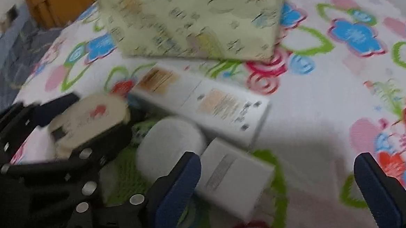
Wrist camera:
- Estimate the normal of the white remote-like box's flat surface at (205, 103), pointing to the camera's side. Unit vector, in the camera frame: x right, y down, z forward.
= (-0.20, -0.57, -0.80)
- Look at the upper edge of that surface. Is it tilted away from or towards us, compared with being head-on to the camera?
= Away from us.
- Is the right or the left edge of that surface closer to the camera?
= The right edge.
